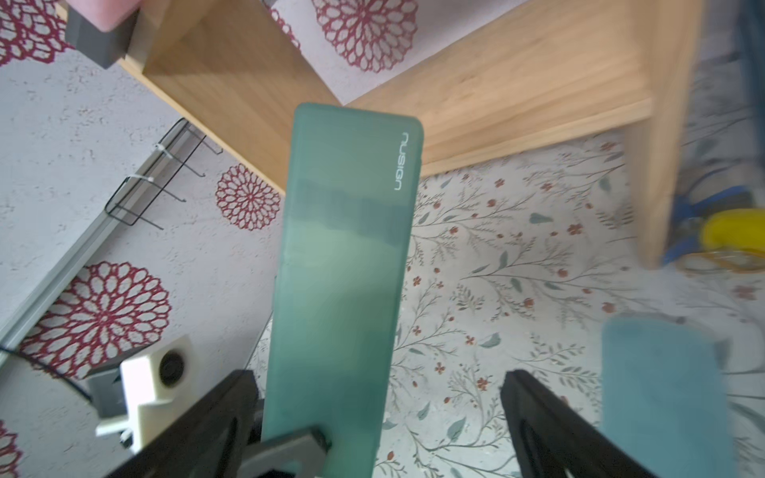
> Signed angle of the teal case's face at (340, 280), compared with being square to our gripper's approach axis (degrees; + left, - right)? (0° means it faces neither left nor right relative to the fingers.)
3
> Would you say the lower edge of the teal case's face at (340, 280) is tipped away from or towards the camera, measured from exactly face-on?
away from the camera
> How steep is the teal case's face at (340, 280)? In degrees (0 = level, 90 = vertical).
55 degrees
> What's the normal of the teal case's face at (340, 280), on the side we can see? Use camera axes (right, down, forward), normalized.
x=-0.04, y=0.14, z=-0.99
